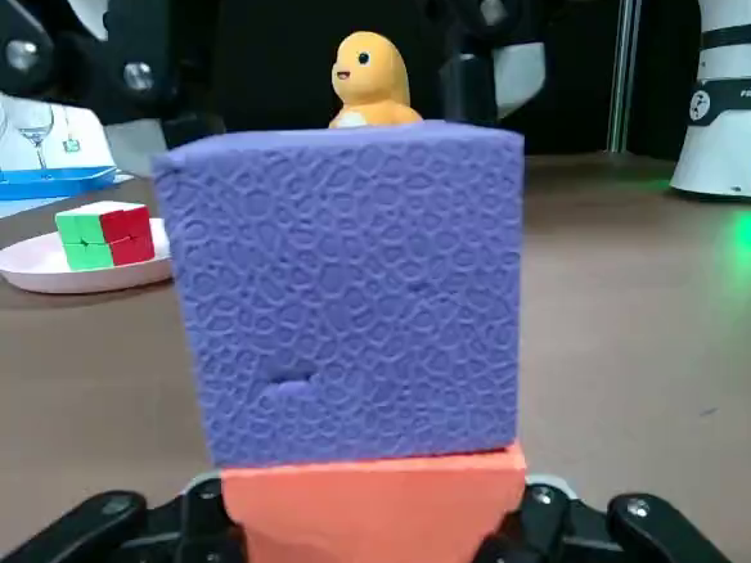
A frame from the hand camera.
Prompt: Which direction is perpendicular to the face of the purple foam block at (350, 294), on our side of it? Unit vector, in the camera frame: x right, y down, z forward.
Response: [0.03, 0.32, -0.95]

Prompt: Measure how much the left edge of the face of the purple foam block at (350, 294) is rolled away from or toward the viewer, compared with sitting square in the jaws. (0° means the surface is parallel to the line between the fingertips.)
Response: Toward by 7°.

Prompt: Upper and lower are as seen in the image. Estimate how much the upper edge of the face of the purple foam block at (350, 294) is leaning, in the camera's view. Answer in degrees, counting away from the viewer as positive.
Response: -20

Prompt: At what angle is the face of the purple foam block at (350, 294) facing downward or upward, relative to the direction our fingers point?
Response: Down by 12°.

